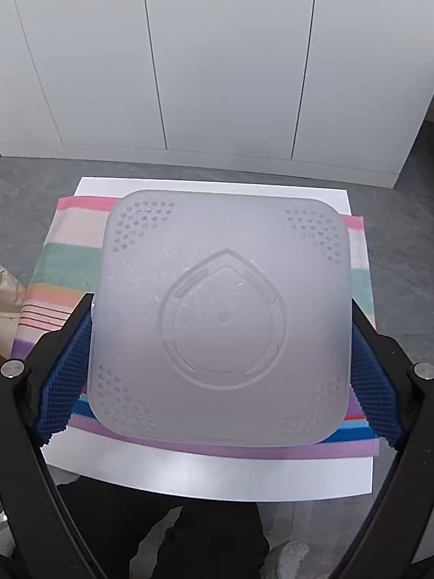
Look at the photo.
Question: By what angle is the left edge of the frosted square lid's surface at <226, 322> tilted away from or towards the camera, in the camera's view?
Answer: 2 deg towards the camera

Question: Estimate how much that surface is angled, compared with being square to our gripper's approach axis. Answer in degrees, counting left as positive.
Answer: 0

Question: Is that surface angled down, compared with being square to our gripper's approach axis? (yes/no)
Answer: No

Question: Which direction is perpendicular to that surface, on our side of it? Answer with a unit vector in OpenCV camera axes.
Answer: x=0.00, y=-0.07, z=-1.00

